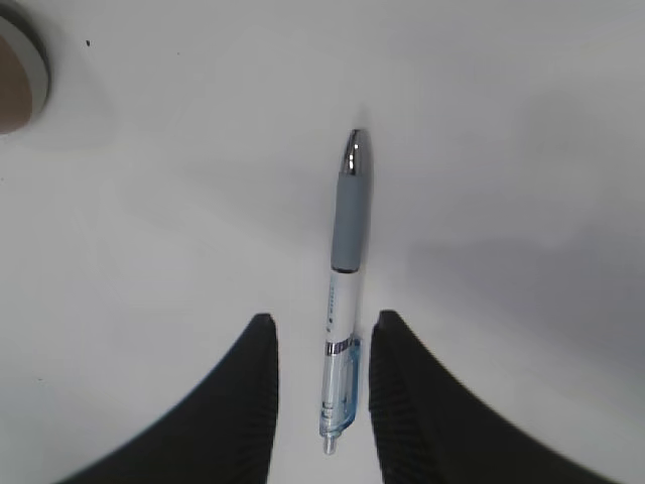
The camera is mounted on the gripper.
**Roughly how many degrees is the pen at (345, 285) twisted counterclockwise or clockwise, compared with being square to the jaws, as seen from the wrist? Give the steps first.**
Ends: upper (355, 130); lower (336, 455)
Axis, lower to upper (right, down, forward): [0.04, -0.92, -0.39]
Fingers: [-0.02, -0.45, 0.89]
Result: 2° clockwise.

